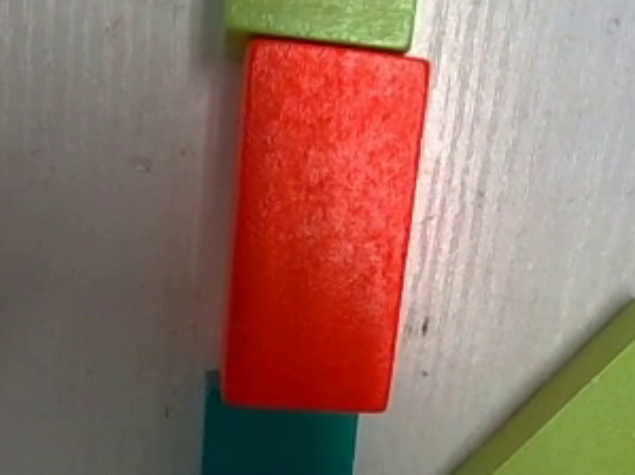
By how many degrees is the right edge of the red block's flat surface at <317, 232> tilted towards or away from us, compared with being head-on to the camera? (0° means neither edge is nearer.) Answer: Away by 7 degrees.
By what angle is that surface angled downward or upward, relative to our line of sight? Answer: Down by 3 degrees.
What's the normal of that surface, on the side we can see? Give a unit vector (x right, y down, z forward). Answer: (0.11, 0.05, -0.99)
